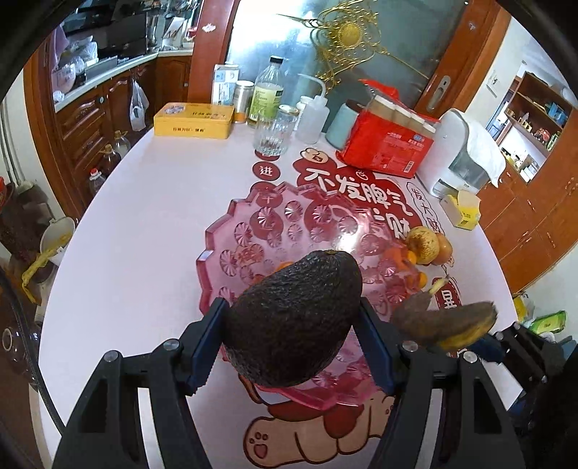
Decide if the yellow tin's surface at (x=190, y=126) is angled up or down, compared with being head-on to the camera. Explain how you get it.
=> Normal (right, down, forward): x=0.15, y=0.69, z=-0.71
Result: down
